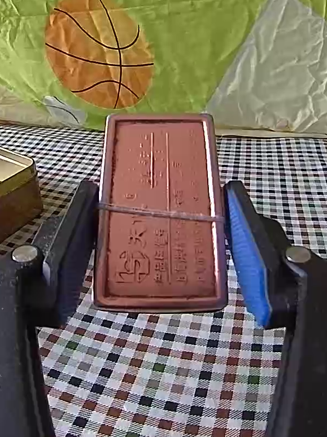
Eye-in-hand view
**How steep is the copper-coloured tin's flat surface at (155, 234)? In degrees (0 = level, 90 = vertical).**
36 deg.

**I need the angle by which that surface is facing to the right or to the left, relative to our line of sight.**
Left by 2 deg.

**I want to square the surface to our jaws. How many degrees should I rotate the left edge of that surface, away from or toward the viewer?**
Turn it toward the viewer by 1 deg.

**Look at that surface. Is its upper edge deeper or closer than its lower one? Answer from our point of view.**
Deeper.

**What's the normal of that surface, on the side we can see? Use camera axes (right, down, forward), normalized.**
x=-0.01, y=-0.30, z=-0.95

